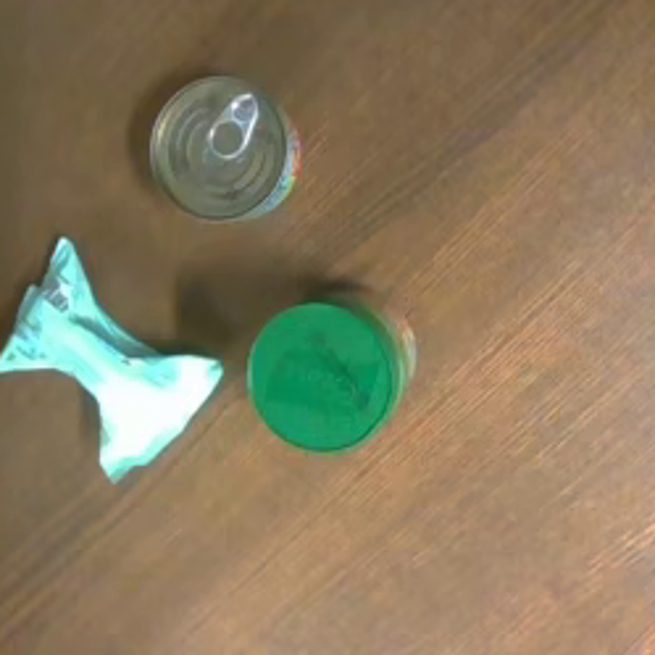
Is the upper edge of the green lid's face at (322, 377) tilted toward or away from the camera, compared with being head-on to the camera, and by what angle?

11° toward the camera

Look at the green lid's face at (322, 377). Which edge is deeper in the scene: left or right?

the left edge

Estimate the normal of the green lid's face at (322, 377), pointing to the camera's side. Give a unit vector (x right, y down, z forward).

(-0.21, 0.14, -0.97)

